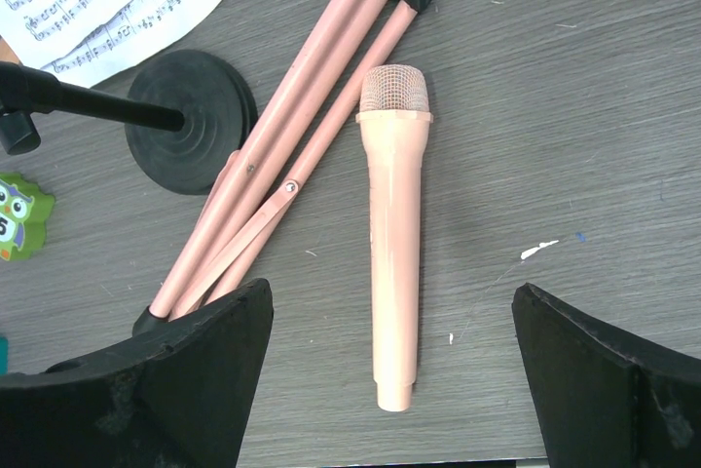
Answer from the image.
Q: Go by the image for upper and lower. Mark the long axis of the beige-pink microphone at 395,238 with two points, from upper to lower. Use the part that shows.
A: 397,64 and 392,410
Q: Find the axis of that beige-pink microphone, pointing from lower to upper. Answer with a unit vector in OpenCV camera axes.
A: (0.00, -0.98, -0.18)
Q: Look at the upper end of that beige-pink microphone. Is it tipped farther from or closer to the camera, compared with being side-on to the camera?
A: Closer.
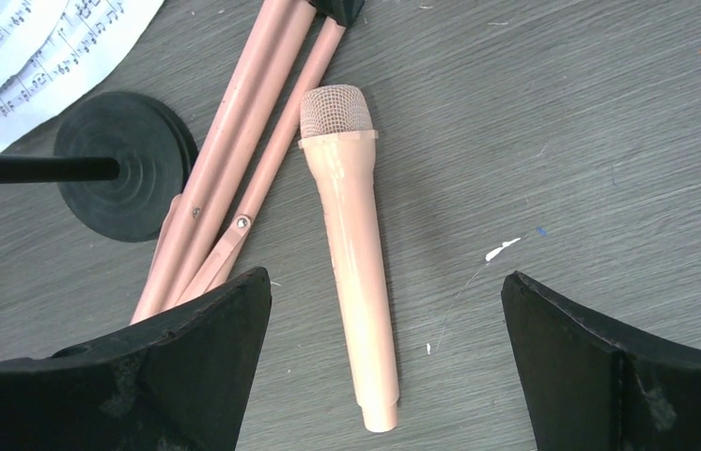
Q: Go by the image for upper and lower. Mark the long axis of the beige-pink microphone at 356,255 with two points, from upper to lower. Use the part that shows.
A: 330,85 and 384,431
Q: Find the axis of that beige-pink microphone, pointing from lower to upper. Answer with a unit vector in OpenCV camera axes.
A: (-0.15, -0.97, -0.18)
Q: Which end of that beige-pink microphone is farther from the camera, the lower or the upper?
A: Lower.
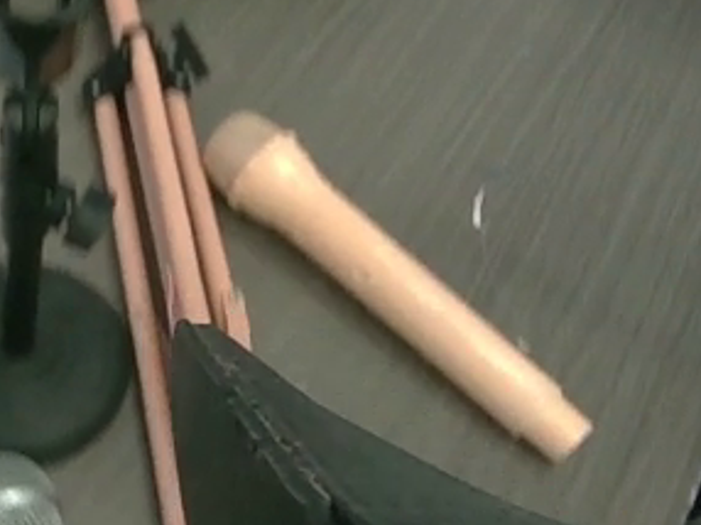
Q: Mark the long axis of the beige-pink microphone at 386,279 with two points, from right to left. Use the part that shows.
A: 576,448 and 216,129
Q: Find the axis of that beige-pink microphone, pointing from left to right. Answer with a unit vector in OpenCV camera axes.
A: (0.73, 0.67, -0.14)
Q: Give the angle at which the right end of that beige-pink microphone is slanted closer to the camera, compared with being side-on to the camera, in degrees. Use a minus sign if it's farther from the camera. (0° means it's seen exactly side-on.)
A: 7
